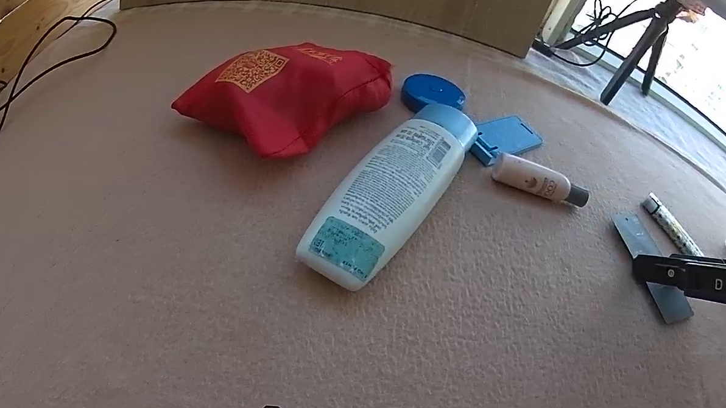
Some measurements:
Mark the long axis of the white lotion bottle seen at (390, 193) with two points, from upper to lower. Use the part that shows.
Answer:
(461, 111) and (322, 278)
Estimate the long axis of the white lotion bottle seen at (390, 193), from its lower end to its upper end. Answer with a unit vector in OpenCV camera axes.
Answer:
(0.54, -0.65, 0.53)
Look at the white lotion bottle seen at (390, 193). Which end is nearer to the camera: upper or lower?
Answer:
the lower end
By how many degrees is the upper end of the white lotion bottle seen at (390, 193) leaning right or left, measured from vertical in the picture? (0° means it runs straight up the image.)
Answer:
40° right
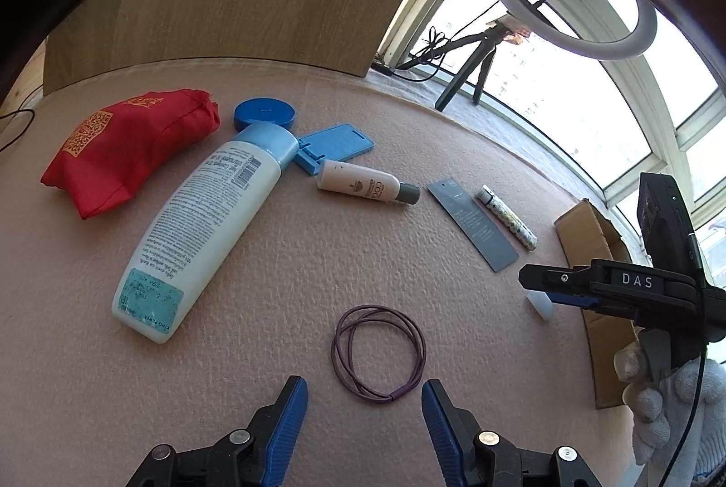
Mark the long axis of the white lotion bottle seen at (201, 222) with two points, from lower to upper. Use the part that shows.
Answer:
(138, 333) and (284, 126)
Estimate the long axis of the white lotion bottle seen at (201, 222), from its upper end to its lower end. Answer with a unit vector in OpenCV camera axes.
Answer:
(-0.30, 0.76, -0.58)
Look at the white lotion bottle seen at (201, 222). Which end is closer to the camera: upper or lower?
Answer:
the lower end
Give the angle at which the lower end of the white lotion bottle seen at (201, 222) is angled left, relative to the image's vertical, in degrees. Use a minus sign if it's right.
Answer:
35
